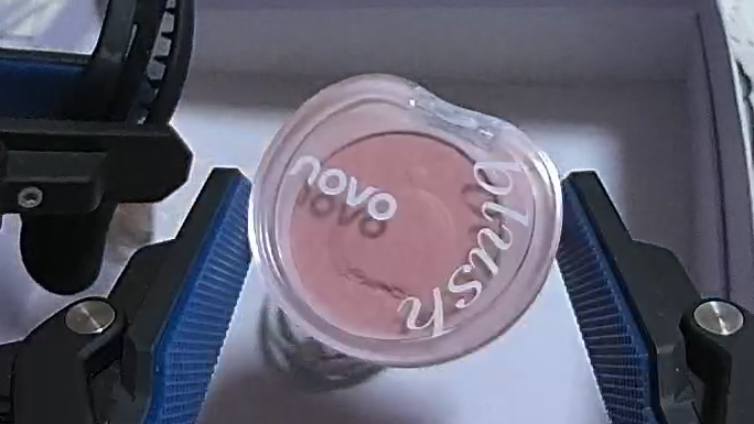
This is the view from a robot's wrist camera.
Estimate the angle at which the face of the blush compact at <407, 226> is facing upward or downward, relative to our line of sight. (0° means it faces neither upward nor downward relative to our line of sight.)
up by 16°
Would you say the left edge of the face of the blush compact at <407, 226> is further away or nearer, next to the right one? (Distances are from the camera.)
further away
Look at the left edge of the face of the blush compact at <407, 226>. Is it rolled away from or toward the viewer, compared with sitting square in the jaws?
away
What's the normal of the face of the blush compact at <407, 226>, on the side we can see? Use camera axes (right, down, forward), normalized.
x=-0.21, y=-0.29, z=-0.93
